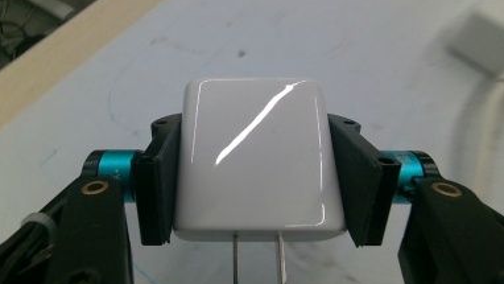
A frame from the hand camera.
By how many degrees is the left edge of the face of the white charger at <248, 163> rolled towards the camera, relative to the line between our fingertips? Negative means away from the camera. -3
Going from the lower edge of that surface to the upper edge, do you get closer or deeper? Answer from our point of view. Deeper
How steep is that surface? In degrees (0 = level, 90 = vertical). 7°
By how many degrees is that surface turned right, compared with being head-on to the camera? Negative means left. 1
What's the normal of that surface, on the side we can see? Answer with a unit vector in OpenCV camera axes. x=0.03, y=-0.34, z=-0.94
